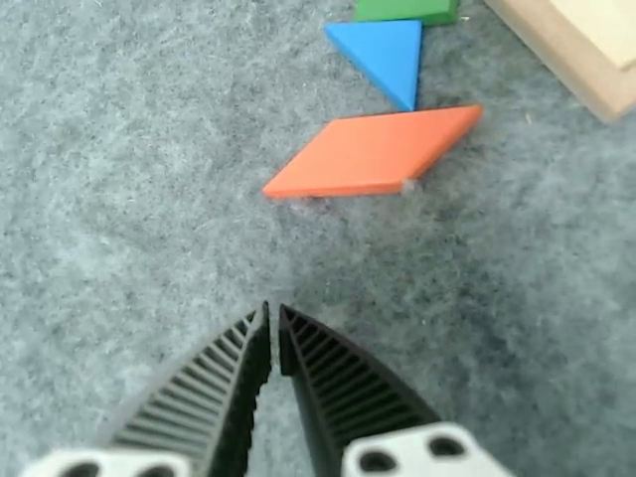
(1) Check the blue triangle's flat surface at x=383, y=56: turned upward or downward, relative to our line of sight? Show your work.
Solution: Normal (right, down, forward): x=-0.25, y=-0.10, z=-0.96
Result: up
